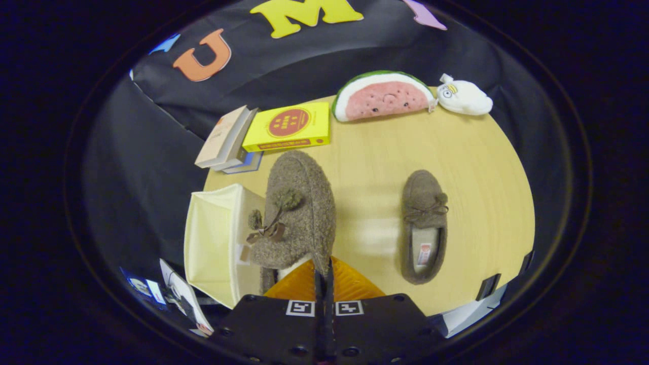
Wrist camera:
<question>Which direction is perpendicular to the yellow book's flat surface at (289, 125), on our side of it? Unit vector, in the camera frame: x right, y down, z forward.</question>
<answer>(-0.16, -0.38, -0.91)</answer>
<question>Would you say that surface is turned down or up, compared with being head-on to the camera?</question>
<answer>Up.</answer>
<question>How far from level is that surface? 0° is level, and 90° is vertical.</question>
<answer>9 deg.</answer>
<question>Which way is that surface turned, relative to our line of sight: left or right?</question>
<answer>Left.</answer>
